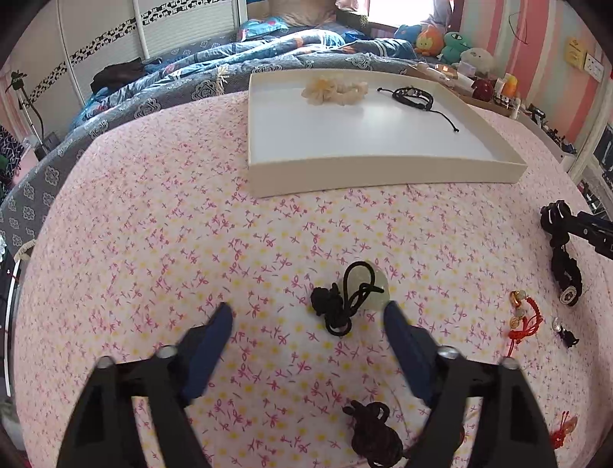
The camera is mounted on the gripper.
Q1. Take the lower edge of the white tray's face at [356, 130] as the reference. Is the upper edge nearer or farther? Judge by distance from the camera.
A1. farther

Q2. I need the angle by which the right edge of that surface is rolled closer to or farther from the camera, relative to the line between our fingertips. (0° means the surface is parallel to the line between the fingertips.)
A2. 0 degrees

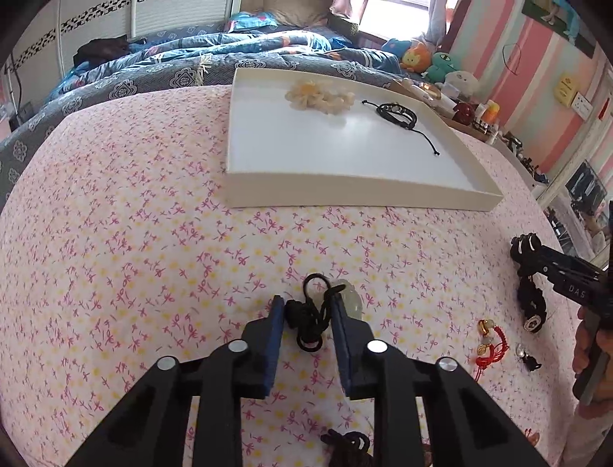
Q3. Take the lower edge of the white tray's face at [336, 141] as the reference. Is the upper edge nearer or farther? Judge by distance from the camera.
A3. farther

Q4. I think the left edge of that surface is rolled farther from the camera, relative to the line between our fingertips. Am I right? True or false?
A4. false

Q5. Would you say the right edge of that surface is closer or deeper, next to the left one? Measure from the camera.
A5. deeper

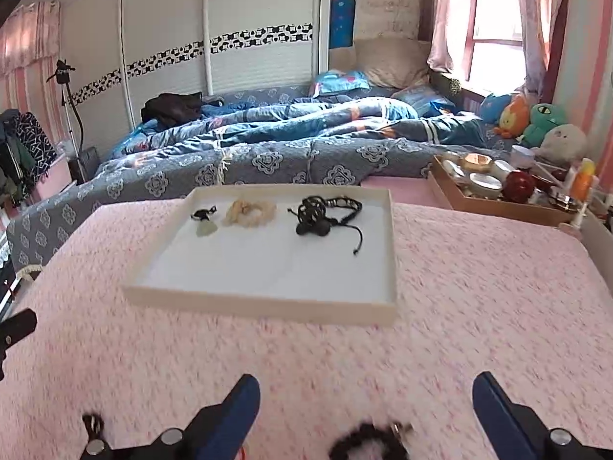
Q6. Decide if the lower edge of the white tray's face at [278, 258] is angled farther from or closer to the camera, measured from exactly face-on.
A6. closer

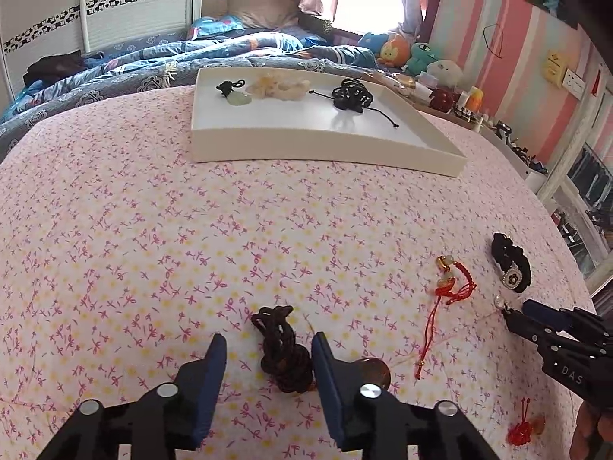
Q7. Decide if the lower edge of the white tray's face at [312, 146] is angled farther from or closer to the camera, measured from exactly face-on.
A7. farther

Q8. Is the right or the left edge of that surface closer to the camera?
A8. left

